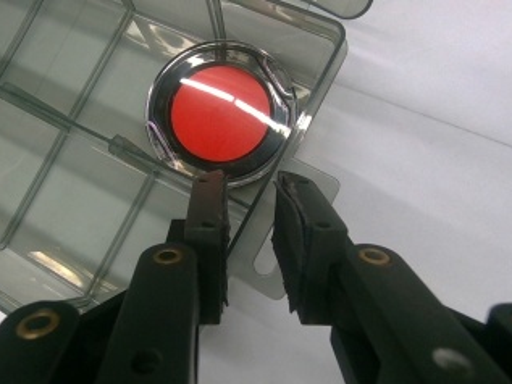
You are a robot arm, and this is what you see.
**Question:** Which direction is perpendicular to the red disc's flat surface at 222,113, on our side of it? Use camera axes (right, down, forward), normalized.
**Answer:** x=0.00, y=-0.13, z=-0.99

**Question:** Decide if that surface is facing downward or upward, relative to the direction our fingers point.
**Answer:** upward

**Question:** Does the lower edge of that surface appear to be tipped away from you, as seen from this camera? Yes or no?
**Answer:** no

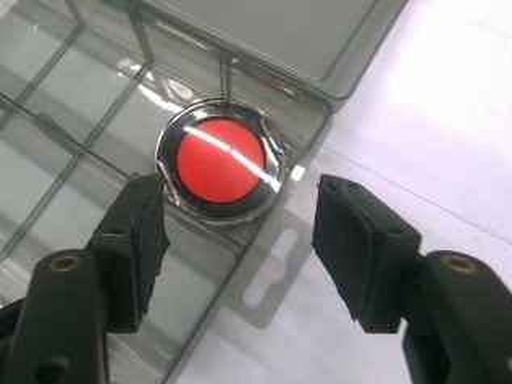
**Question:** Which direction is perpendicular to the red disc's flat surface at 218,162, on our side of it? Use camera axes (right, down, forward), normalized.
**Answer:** x=0.11, y=-0.21, z=-0.97

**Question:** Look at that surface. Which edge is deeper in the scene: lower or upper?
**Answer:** the upper edge

